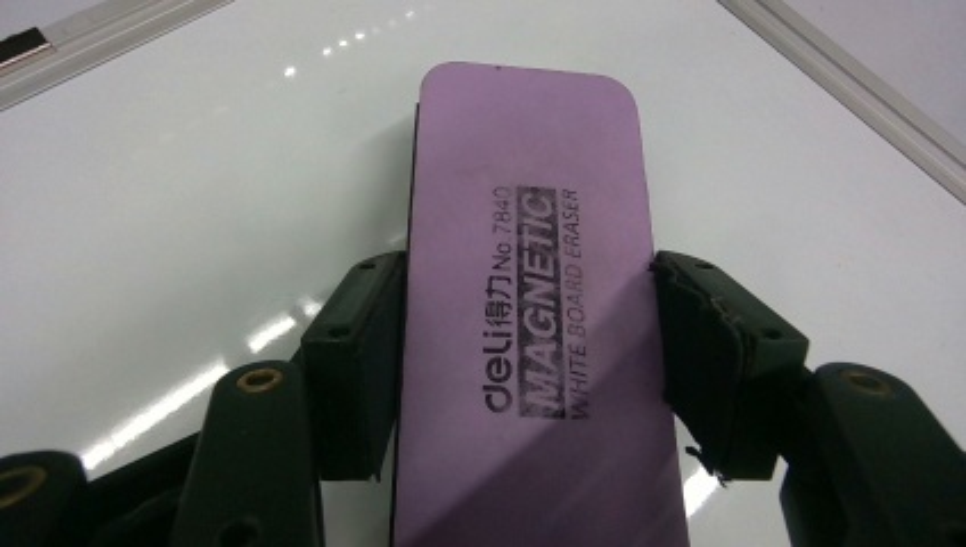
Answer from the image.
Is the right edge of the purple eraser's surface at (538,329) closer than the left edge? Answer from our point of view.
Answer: no
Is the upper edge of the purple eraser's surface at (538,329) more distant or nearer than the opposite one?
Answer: more distant
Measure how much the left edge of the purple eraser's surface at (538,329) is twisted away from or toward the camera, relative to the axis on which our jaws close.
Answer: toward the camera by 6°
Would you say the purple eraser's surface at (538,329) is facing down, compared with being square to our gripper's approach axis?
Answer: no
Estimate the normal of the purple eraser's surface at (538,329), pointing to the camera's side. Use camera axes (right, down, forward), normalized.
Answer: (0.11, -0.33, -0.94)
